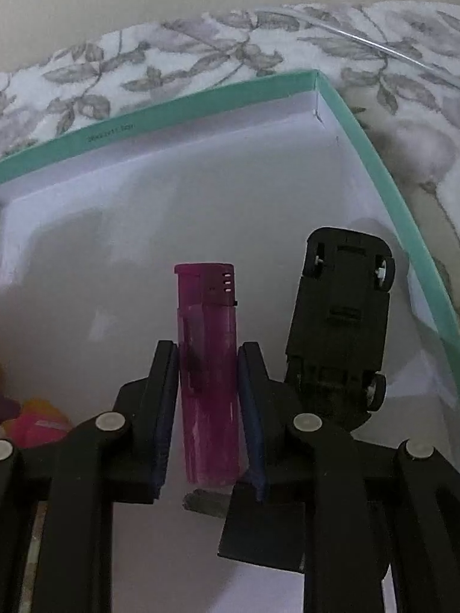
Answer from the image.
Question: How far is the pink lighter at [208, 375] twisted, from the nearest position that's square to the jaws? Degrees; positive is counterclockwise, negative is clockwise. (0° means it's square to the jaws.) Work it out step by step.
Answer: Ends: upper [204, 263]; lower [212, 486]
Axis, lower to upper (right, down, forward): (-0.04, -1.00, 0.01)
Fingers: (-0.07, -0.39, 0.92)
Result: 2

